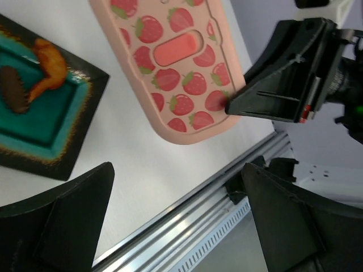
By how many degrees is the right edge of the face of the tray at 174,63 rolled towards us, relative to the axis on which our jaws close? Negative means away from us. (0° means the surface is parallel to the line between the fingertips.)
-2
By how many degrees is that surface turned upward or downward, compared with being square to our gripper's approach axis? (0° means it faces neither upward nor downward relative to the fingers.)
26 deg upward
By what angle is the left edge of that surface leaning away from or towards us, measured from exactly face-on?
1 deg towards us
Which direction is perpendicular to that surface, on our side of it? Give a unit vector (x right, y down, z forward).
(0.04, 0.40, -0.92)
